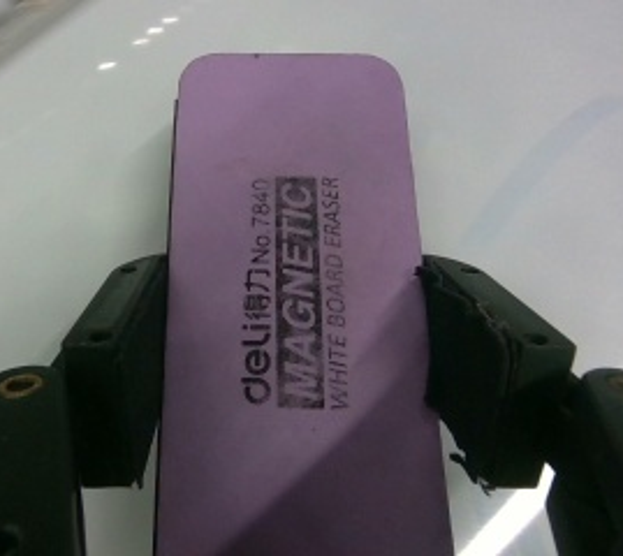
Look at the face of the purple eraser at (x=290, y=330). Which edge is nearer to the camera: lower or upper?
the lower edge

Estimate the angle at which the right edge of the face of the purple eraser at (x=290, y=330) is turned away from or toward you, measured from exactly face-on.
away from me by 5°

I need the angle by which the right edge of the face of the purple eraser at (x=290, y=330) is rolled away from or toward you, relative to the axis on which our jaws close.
0°

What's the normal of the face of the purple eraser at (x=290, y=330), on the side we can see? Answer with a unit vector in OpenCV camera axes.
x=0.12, y=-0.30, z=-0.95

